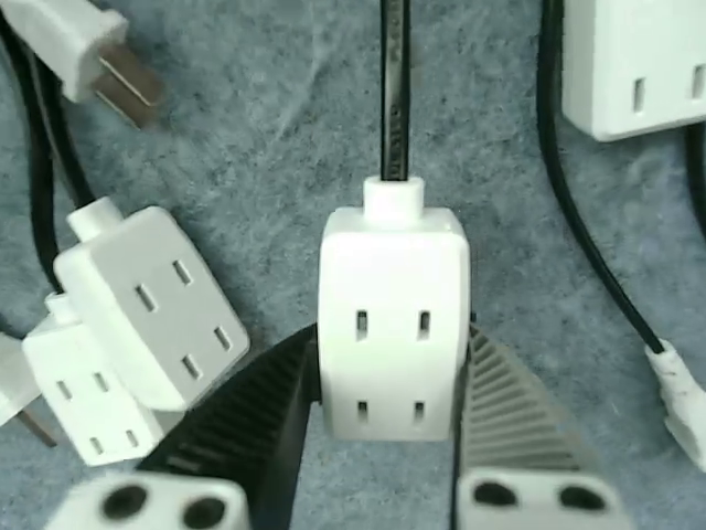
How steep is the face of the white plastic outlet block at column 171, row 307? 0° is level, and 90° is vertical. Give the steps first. Normal (right, down, forward): x=0.72, y=-0.15, z=-0.68
Up: x=-0.04, y=0.44, z=-0.89
Result: 59°
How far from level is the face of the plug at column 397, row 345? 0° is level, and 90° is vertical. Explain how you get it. Normal (right, down, forward): x=-0.09, y=0.33, z=-0.94
Up: x=-0.04, y=0.44, z=-0.89
Result: 8°
